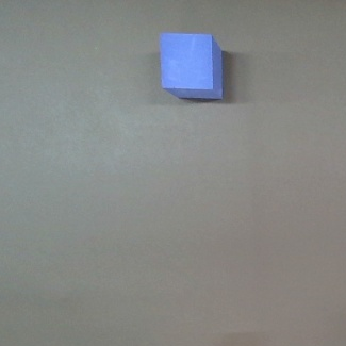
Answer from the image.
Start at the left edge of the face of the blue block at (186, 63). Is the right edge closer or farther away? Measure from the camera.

Closer.

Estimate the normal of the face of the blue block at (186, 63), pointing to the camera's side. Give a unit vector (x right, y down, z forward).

(-0.28, 0.01, -0.96)

